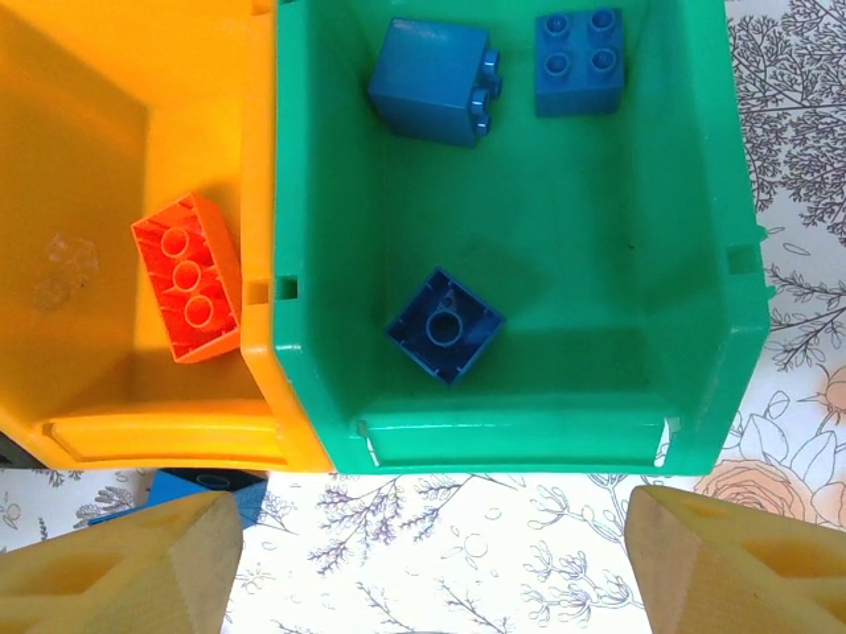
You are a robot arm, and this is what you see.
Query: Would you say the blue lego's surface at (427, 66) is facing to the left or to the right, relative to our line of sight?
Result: left
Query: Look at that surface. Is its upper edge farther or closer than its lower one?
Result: farther
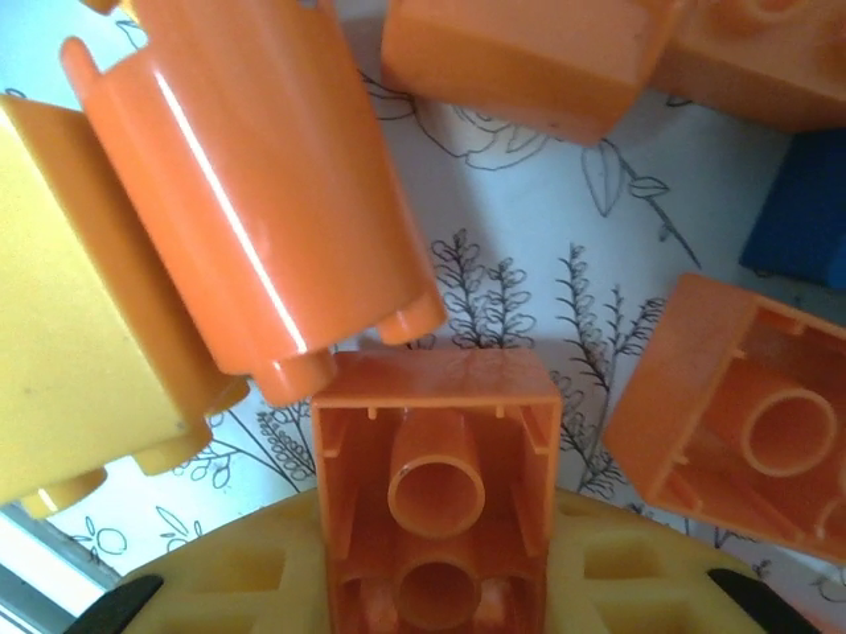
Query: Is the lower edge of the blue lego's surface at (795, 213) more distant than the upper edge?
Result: no
